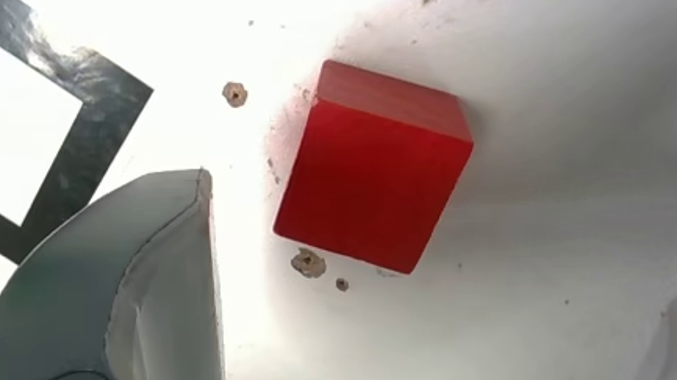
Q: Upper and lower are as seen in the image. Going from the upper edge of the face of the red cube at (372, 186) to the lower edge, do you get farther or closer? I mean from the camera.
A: farther
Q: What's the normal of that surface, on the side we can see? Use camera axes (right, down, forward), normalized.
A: (-0.04, 0.42, -0.91)
